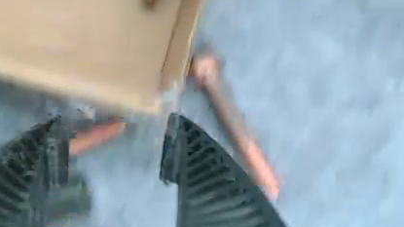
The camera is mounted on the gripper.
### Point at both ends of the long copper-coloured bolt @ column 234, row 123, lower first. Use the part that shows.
column 277, row 198 and column 196, row 56

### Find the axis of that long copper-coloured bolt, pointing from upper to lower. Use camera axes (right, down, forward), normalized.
(0.46, 0.82, 0.35)

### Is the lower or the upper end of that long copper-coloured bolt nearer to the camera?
upper

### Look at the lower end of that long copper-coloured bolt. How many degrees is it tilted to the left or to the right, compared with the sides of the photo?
right by 30°

